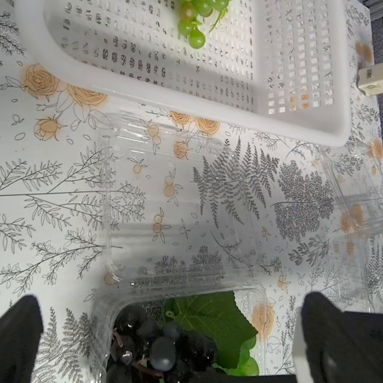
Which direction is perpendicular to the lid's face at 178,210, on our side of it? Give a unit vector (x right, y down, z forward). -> [0.63, -0.01, -0.78]
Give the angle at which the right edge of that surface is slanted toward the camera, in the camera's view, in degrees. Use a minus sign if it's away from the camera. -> -36
